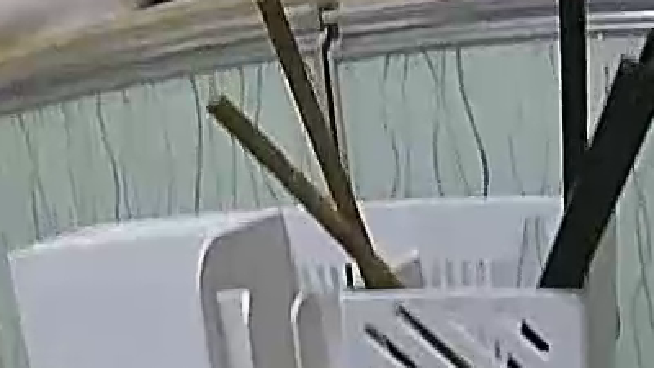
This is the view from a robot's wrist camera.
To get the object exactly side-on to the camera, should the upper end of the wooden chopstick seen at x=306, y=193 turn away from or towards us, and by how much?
Turn it 17 deg away from us.
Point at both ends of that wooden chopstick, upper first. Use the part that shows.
x=213, y=97 and x=397, y=292
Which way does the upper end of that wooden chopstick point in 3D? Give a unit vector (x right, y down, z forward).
x=-0.64, y=-0.71, z=-0.30
